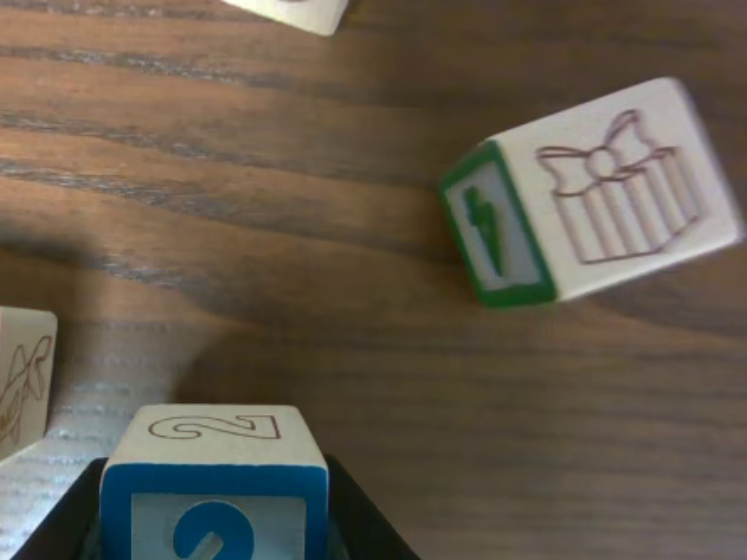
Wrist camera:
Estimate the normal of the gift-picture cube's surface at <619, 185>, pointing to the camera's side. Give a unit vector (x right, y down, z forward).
[0.21, -0.10, -0.97]

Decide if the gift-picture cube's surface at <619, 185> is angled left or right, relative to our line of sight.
Right.

